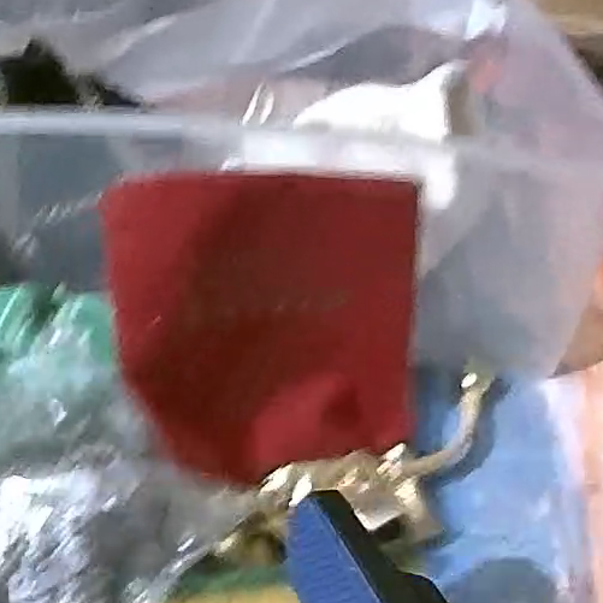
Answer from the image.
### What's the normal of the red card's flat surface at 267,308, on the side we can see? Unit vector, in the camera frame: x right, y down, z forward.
(0.49, 0.15, -0.86)

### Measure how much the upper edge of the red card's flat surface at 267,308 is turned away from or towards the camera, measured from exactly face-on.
Towards by 10°

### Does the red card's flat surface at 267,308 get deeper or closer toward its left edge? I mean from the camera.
Closer

